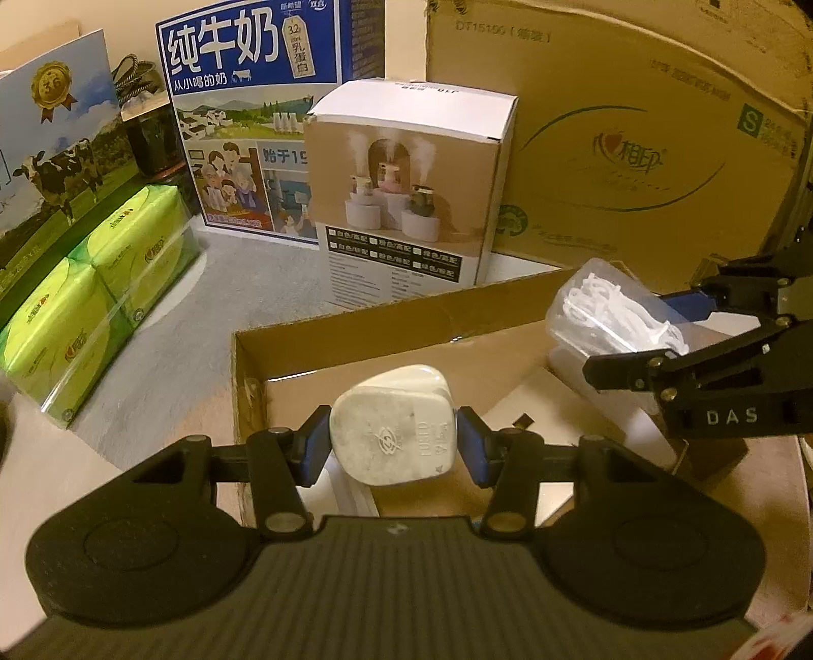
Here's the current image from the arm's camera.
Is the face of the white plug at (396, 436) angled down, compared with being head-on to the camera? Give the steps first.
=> Normal (right, down, forward): (-0.11, 0.14, -0.98)
Result: yes
